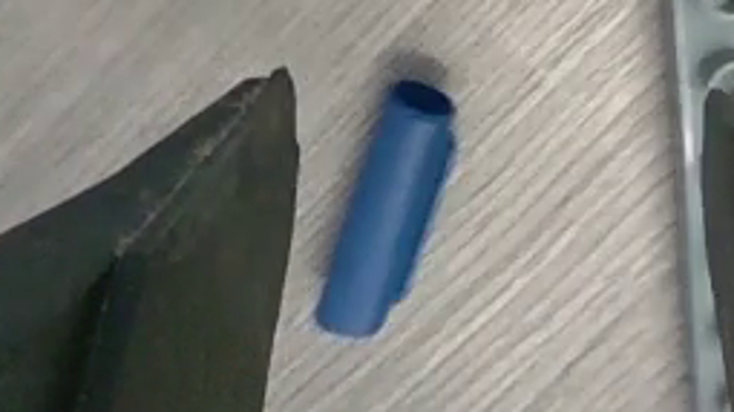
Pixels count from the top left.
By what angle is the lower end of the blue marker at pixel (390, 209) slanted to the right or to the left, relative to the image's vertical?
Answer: to the left by 18 deg
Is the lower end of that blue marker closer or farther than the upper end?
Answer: farther
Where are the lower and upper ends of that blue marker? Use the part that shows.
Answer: (349, 339) and (430, 85)
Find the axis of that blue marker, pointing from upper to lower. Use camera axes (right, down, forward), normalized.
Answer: [-0.25, 0.82, 0.51]
